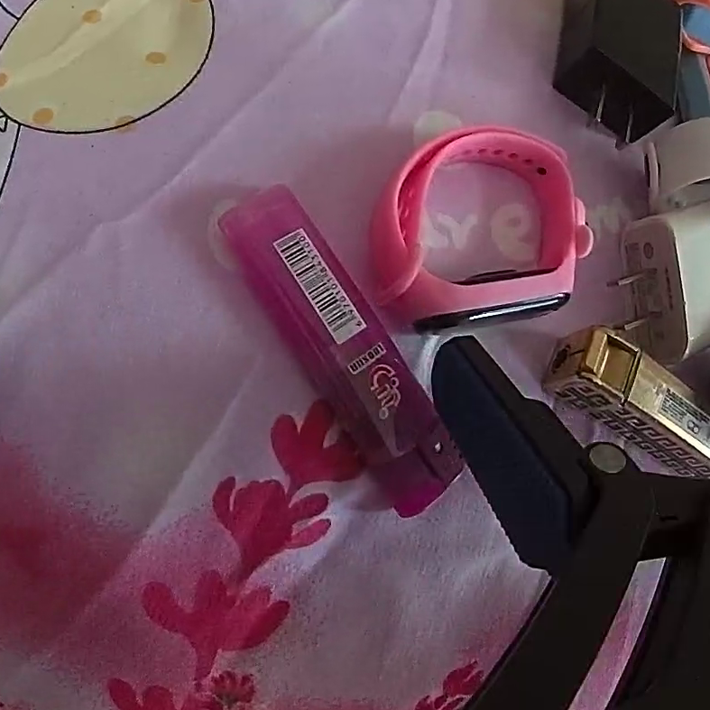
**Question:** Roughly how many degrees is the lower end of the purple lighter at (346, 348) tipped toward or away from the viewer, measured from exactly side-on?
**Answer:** 1 deg away

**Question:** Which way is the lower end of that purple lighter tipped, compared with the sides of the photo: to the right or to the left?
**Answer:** Right

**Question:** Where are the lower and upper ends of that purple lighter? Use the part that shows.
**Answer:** (441, 498) and (248, 198)

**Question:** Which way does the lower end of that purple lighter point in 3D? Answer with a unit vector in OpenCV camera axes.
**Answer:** (0.55, 0.84, 0.04)

